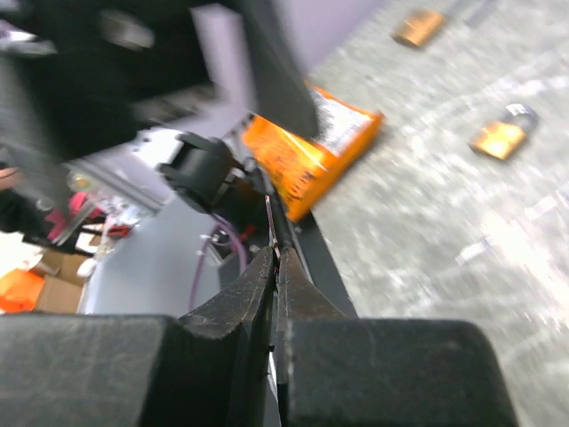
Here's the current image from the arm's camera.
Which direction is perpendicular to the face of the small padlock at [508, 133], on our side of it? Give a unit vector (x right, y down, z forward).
(-0.57, -0.56, -0.60)
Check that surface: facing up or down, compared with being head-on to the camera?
up
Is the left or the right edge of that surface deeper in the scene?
the left edge
